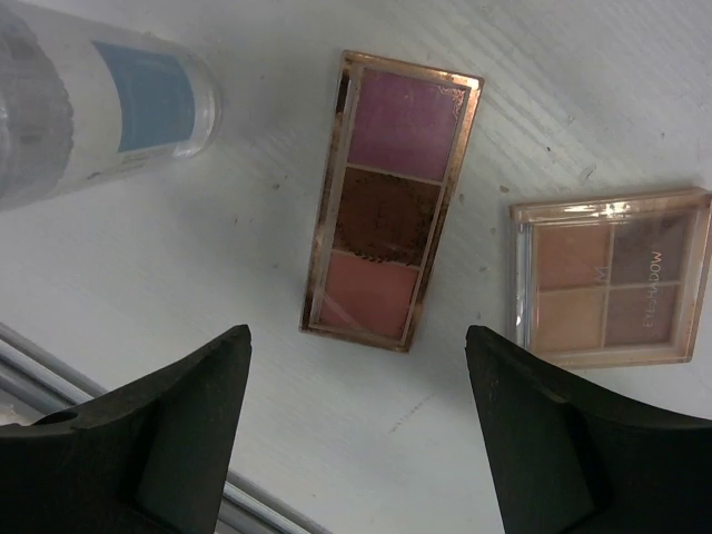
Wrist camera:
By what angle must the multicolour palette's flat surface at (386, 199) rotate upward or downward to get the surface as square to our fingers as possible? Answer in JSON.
{"turn": "down", "degrees": 27}

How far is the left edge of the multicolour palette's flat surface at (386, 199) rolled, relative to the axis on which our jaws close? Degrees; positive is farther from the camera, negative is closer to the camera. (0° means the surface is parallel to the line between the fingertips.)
3

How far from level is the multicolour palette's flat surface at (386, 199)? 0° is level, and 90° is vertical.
1°

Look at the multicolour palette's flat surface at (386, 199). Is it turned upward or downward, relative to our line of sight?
down

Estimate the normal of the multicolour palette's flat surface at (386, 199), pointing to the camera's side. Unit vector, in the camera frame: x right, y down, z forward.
x=-0.06, y=0.35, z=-0.93

